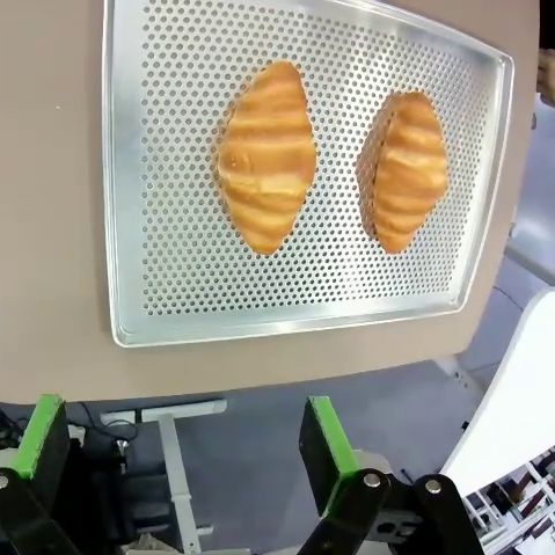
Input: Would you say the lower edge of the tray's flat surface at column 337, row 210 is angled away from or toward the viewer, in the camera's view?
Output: Away from the viewer
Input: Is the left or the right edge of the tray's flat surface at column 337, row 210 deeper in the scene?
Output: The right edge
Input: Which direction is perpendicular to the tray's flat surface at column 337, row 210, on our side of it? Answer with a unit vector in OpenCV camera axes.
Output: (0.37, 0.44, -0.82)
